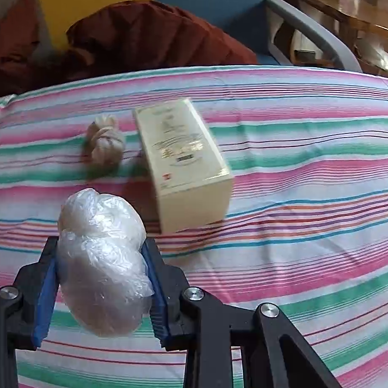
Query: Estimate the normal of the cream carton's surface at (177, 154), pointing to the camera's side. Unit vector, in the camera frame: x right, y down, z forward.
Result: (0.03, -0.58, -0.81)
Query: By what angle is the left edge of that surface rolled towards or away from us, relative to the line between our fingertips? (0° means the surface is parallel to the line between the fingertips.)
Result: away from us by 15°
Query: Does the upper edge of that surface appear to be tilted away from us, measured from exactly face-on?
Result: yes
